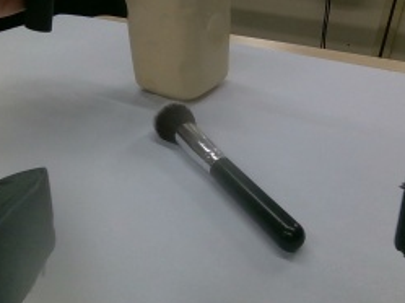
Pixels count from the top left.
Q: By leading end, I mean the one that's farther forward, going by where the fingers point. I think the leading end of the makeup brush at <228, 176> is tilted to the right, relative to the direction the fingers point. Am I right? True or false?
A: false
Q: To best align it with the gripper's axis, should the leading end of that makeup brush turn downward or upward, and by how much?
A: turn it 16° down
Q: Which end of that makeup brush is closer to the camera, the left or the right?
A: right
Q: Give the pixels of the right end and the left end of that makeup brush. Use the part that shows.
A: <301, 245> and <160, 111>
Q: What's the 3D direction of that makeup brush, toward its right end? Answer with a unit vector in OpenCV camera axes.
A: (0.51, 0.48, -0.71)
